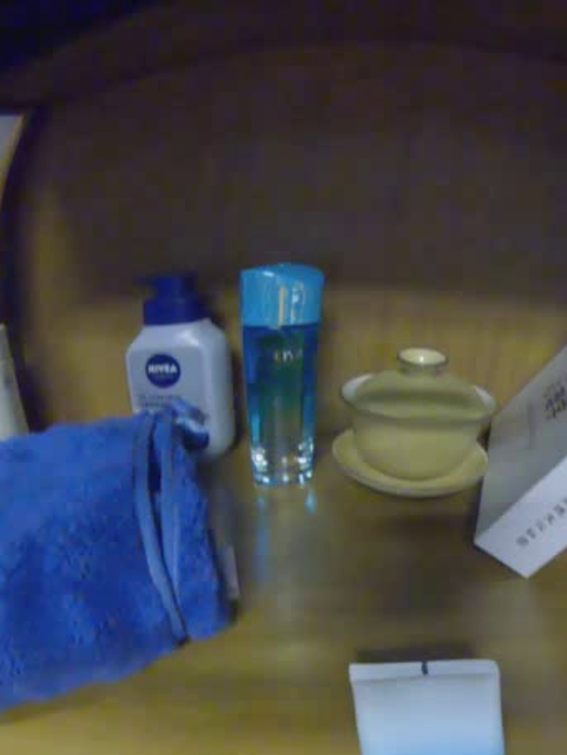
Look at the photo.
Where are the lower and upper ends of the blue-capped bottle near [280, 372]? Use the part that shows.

[289, 483] and [278, 263]

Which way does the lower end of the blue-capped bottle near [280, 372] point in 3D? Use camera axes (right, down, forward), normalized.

[0.07, 0.90, 0.42]

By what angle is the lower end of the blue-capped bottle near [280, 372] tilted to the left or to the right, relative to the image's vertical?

3° right

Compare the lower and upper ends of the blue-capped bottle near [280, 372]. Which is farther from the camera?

lower

